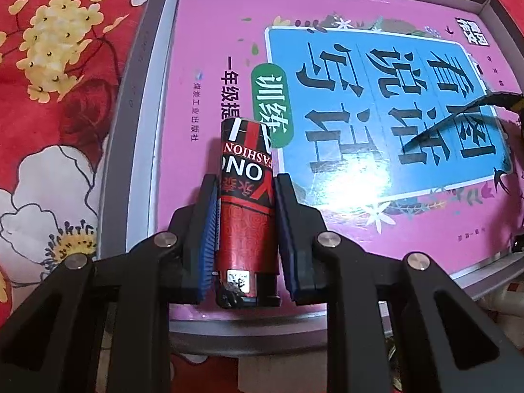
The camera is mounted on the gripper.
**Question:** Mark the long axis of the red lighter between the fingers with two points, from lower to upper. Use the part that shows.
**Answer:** column 247, row 308 and column 246, row 117

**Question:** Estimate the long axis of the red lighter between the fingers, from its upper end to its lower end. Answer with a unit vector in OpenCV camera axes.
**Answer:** [0.03, 0.95, -0.32]

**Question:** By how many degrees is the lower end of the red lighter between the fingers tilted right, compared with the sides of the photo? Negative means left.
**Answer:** 0

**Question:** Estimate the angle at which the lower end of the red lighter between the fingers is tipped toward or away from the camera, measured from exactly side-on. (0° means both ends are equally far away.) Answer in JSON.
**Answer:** {"direction": "toward", "degrees": 17}

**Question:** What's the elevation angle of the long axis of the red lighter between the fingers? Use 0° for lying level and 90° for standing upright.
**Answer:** 6°.

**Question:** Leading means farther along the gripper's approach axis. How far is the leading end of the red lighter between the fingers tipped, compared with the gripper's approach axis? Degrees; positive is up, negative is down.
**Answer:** 38

